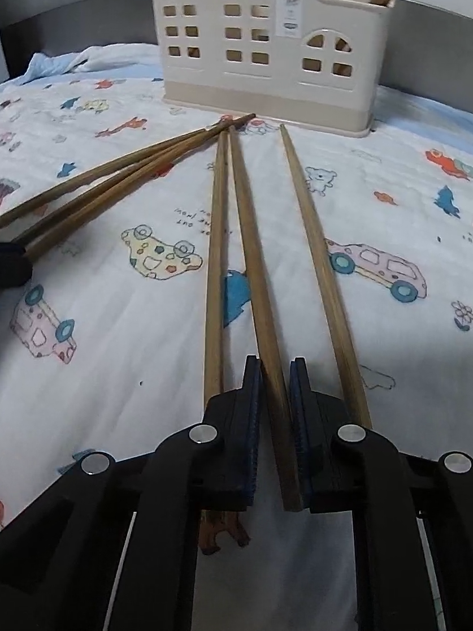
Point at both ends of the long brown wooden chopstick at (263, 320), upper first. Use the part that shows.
(233, 128) and (296, 511)
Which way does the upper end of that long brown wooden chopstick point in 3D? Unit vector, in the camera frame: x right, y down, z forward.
(-0.09, -0.83, 0.55)
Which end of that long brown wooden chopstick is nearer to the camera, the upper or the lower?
the lower end
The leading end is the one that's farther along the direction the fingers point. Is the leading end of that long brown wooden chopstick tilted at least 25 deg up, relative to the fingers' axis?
yes
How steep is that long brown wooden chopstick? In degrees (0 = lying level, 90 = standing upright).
0 deg
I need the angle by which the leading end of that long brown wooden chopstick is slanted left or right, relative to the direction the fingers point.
left by 11 deg
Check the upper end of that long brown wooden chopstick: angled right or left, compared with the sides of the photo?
left
